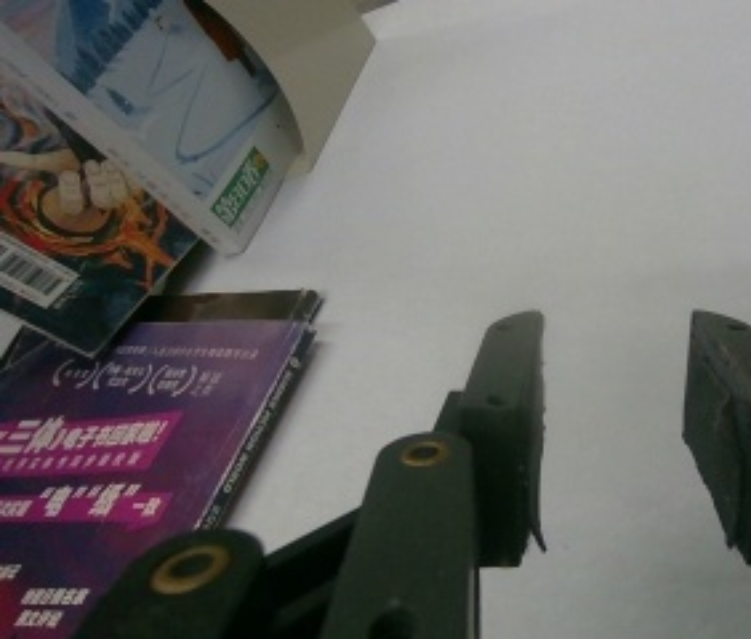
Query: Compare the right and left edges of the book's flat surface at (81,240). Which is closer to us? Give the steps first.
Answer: Normal (right, down, forward): [0.59, 0.16, -0.79]
Result: The left edge
